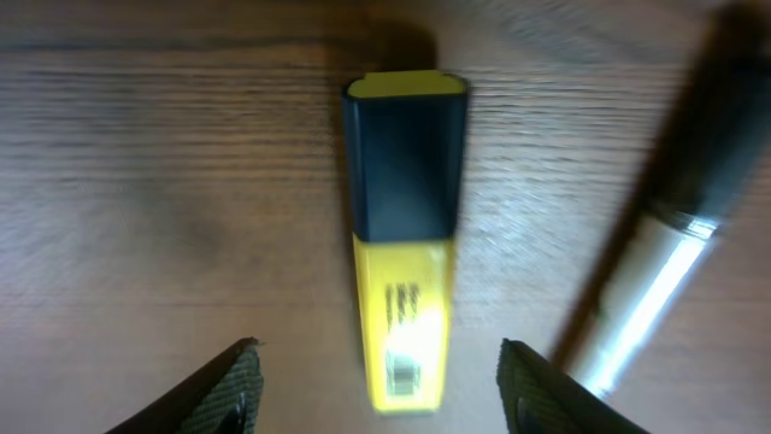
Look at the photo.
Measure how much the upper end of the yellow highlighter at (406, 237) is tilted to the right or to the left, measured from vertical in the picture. right by 1 degree
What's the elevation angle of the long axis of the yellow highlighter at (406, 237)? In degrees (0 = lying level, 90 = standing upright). 1 degree
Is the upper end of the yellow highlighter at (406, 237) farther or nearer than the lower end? nearer
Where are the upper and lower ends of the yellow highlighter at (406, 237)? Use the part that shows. (408, 71) and (404, 412)
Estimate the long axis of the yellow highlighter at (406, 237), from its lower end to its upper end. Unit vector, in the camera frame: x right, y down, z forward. x=-0.02, y=-0.81, z=-0.58
